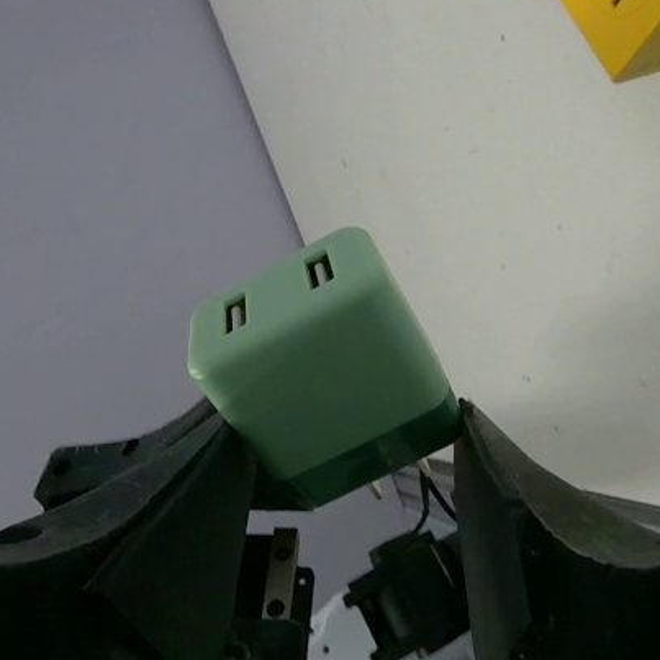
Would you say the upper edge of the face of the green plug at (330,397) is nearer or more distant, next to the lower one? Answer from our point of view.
Nearer.
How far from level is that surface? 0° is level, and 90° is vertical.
71 degrees.
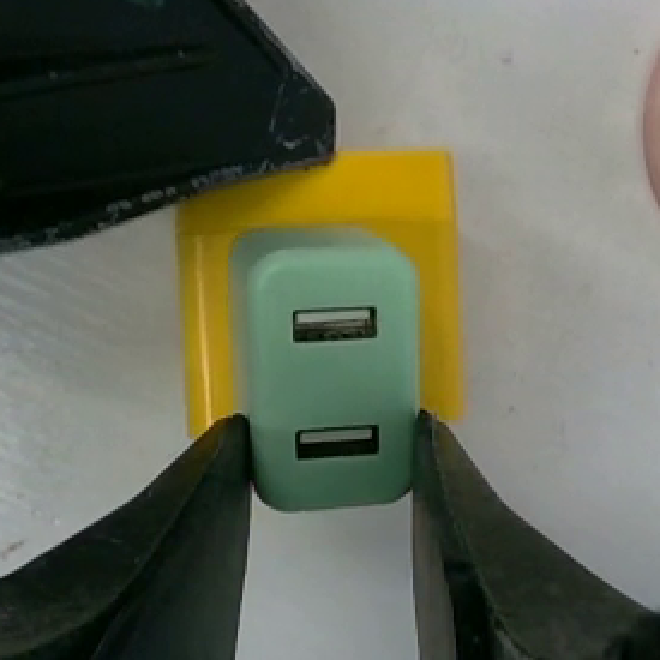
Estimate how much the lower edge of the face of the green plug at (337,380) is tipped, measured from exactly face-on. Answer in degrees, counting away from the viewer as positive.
6
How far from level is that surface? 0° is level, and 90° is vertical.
3 degrees.
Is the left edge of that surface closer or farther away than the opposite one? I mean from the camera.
Closer.
